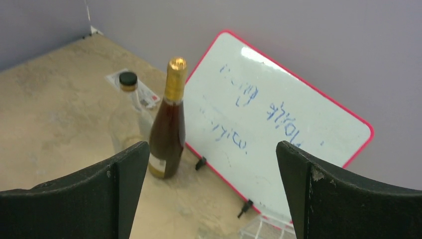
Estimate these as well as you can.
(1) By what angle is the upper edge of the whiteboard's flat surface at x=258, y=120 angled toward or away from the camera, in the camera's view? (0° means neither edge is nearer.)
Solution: 2° away from the camera
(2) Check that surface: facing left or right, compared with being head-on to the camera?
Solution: left
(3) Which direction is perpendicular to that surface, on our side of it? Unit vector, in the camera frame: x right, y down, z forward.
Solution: [-0.40, -0.04, -0.92]
